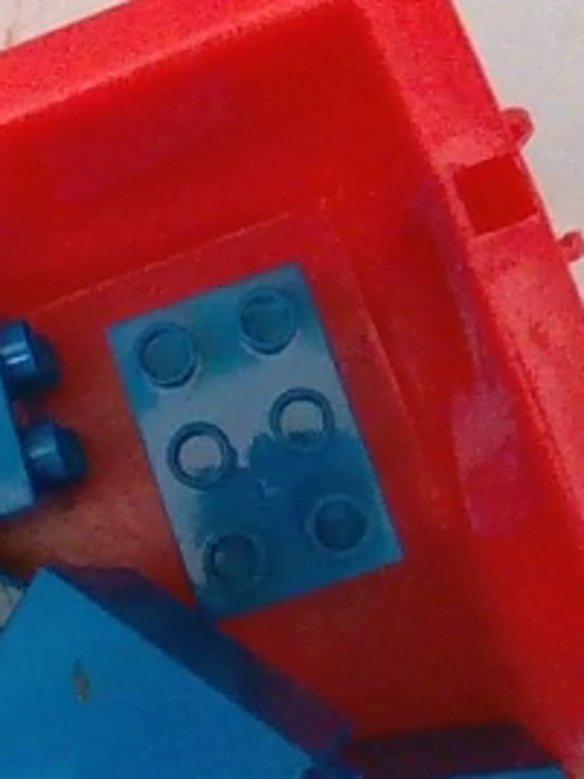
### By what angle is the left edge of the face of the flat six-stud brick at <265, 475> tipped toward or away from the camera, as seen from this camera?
Away by 2°

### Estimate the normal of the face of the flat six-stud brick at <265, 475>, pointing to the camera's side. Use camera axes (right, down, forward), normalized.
[-0.01, -0.04, -1.00]

